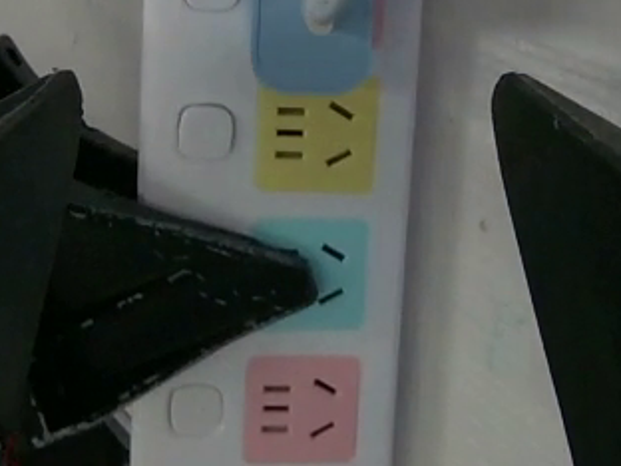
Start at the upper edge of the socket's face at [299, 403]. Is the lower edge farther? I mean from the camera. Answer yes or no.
yes

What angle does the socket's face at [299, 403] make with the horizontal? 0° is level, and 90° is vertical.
50 deg

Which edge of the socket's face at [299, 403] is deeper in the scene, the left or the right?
right

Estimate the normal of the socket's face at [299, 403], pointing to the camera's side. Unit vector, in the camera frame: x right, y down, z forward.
[0.16, 0.41, -0.90]

